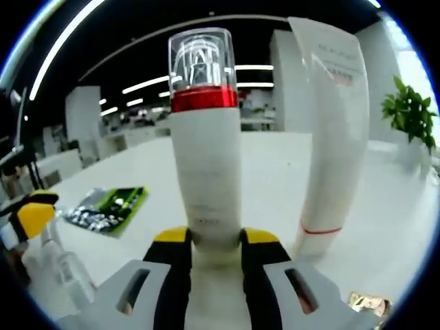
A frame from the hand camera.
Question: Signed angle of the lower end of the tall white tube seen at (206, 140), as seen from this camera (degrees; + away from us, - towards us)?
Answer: 12

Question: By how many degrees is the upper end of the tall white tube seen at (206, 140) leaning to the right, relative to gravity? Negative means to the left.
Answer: 0

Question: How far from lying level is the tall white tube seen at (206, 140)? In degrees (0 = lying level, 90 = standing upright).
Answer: 87°

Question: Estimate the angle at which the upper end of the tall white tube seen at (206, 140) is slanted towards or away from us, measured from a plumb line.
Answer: away from us by 3°

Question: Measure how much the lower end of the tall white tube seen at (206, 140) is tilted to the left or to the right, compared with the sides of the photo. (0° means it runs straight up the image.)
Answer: to the right by 5°

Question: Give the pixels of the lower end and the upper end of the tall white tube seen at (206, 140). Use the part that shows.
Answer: (218, 254) and (200, 28)

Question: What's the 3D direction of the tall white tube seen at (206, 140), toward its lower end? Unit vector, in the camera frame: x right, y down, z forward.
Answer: (0.06, 0.96, 0.28)

